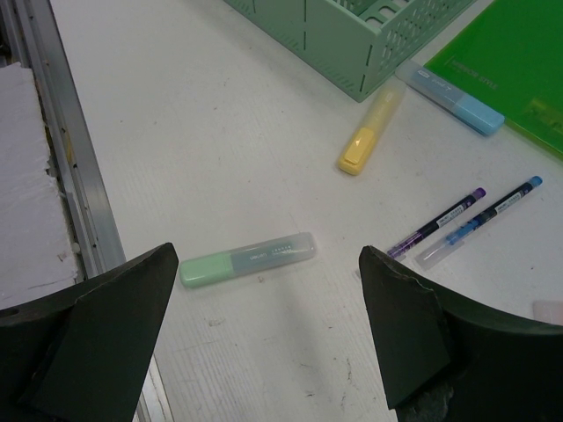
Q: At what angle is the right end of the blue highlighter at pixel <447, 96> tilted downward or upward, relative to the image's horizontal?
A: 33 degrees downward
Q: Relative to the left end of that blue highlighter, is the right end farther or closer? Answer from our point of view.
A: closer
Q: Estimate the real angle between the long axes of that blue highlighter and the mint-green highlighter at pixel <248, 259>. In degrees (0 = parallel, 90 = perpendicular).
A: 60 degrees
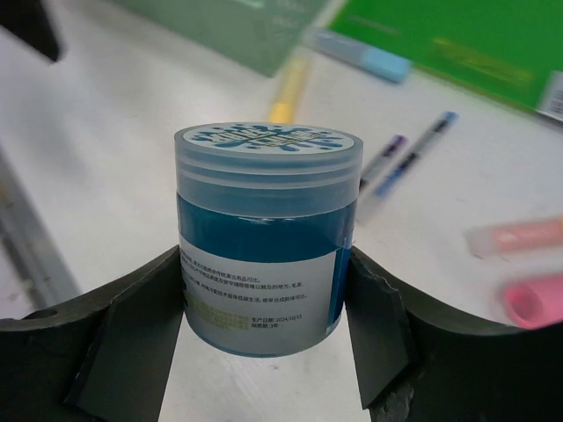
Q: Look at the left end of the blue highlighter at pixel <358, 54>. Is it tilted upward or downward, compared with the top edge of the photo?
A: upward
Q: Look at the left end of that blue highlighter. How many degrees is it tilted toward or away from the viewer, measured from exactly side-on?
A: 15 degrees away from the viewer
